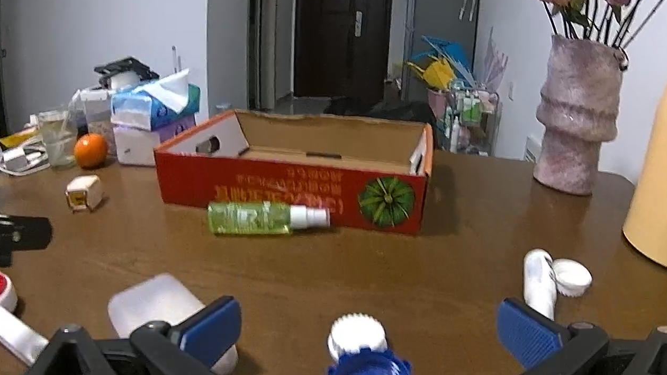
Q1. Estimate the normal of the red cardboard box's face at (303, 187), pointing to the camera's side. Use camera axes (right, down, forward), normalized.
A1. x=-0.22, y=0.41, z=-0.89

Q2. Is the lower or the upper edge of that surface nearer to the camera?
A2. upper

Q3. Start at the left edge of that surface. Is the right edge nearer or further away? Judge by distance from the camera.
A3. nearer

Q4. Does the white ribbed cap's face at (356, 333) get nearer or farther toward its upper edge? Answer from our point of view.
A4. farther

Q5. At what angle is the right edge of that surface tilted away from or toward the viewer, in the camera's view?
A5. 1° away

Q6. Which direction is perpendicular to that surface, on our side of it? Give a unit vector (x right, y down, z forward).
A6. x=0.00, y=-0.92, z=-0.39

